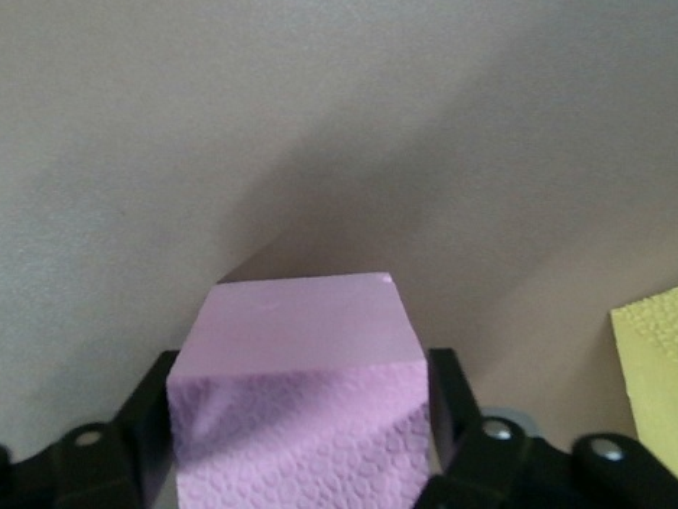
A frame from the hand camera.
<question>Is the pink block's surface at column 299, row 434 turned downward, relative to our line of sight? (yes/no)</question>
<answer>Yes</answer>
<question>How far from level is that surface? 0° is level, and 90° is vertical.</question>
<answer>9°</answer>
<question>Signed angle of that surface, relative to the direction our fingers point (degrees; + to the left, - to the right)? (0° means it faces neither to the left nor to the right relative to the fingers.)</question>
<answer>-3</answer>
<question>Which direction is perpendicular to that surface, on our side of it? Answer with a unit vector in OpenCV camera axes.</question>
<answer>(0.04, 0.15, -0.99)</answer>
